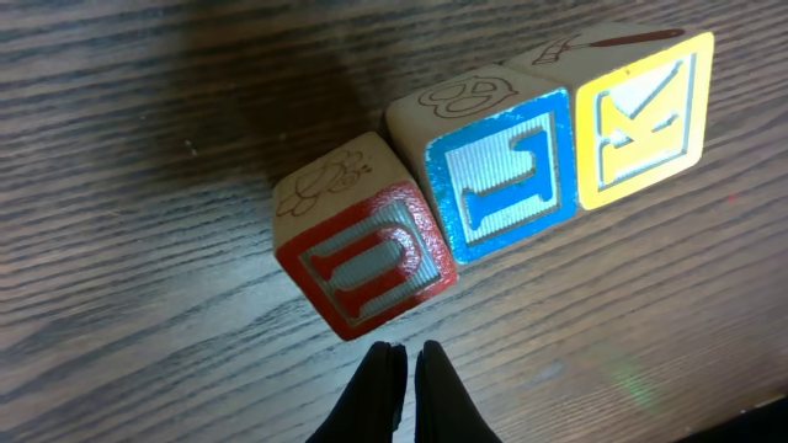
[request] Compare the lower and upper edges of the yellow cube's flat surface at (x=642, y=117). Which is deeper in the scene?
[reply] The lower edge.
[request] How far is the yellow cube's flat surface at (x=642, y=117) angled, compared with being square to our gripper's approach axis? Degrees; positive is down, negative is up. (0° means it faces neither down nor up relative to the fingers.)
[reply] 2
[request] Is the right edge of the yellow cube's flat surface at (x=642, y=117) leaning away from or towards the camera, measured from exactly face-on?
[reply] Away from the camera.
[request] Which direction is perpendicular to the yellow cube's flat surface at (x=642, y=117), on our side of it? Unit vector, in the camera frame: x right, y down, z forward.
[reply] (0.25, 0.46, -0.86)
